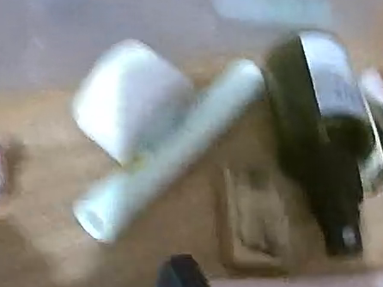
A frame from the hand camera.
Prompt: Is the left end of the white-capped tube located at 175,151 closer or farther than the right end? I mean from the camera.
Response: Closer.

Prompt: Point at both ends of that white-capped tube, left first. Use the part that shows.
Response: 87,233 and 259,67

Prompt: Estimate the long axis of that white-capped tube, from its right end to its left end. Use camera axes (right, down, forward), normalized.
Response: (-0.53, 0.52, -0.67)

